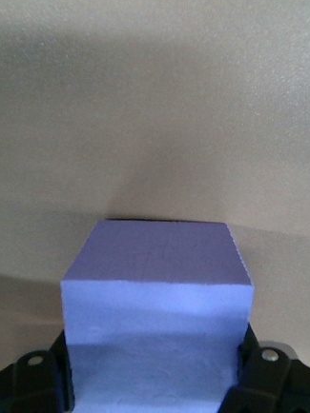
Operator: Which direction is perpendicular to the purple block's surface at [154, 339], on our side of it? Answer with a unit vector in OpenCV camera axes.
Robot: [-0.02, 0.31, -0.95]
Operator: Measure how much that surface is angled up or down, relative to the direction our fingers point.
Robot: 9° down
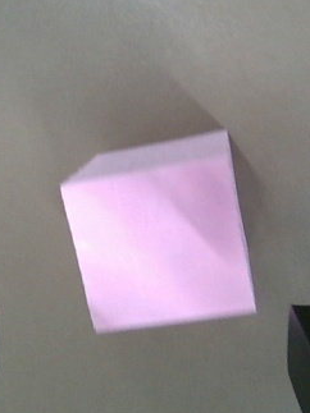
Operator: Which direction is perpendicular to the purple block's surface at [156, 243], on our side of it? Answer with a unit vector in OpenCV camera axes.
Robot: [-0.12, 0.28, -0.95]
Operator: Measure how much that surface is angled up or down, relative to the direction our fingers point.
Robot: 4° down
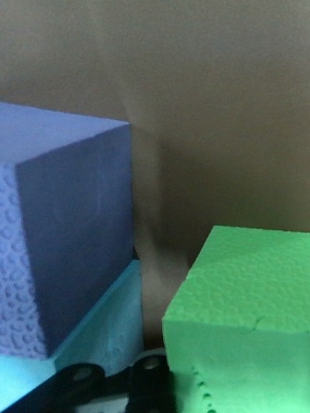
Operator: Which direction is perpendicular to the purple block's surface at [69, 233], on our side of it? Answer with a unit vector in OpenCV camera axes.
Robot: [0.94, 0.12, -0.33]
